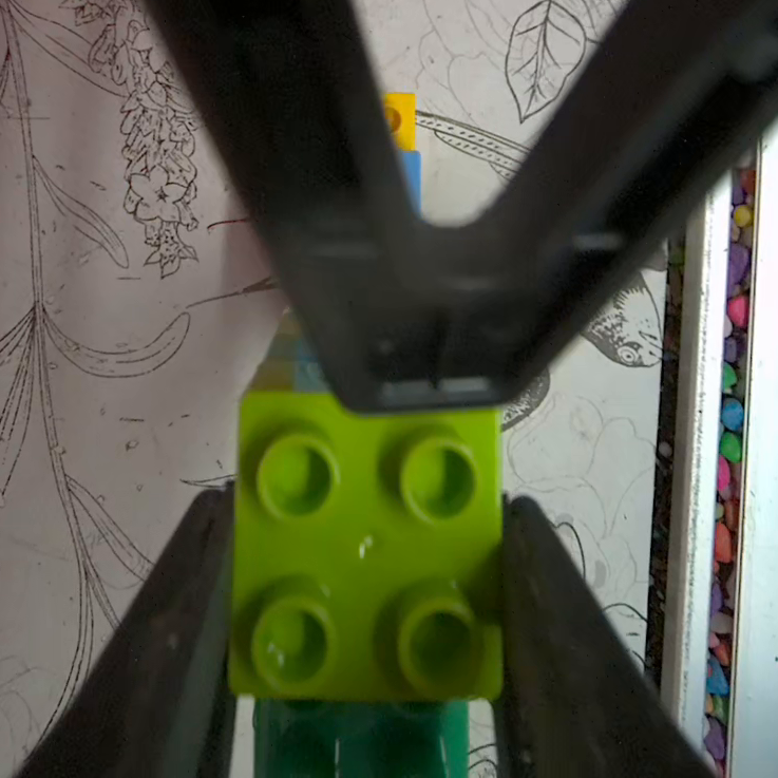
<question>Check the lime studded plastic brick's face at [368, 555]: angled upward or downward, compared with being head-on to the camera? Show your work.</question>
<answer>Normal (right, down, forward): [0.05, 0.20, -0.98]
Result: Downward.</answer>
